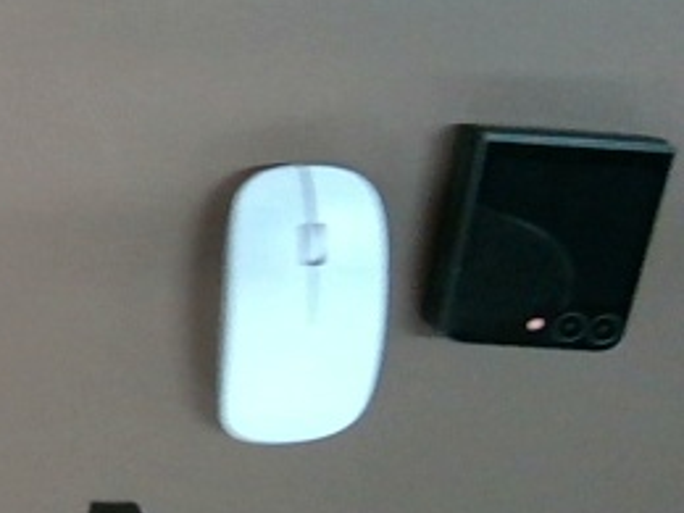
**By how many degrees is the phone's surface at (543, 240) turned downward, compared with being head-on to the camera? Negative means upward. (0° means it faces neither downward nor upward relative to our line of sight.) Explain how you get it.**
Normal (right, down, forward): x=0.42, y=0.31, z=-0.86
Result: 20

